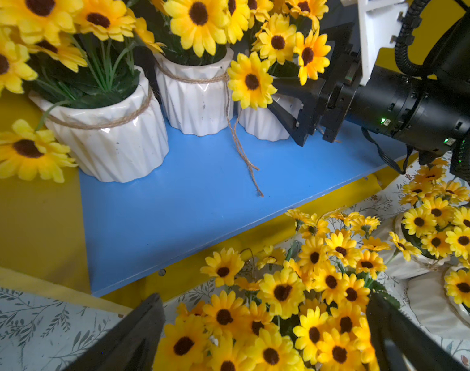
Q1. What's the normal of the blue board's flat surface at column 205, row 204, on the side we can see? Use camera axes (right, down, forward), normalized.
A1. (0.06, -0.56, -0.83)

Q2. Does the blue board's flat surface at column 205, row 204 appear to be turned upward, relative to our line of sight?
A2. yes

